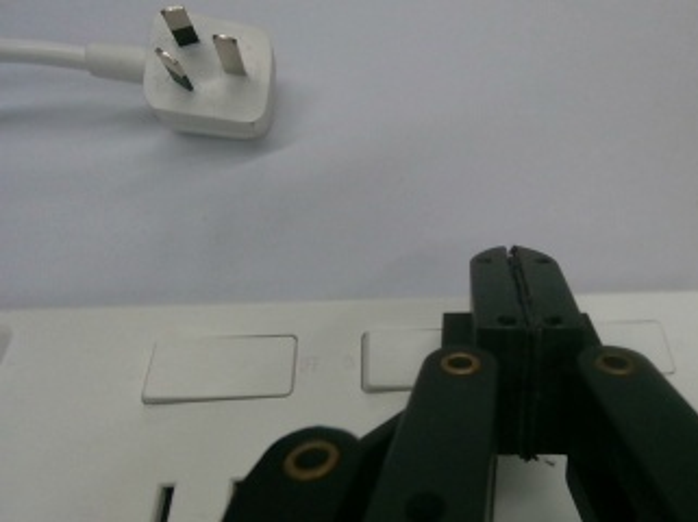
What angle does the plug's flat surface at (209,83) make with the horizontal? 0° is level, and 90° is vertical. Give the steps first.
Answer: Normal (right, down, forward): (0.06, 0.00, -1.00)
Up: (-0.09, -0.51, -0.85)
Result: 32°
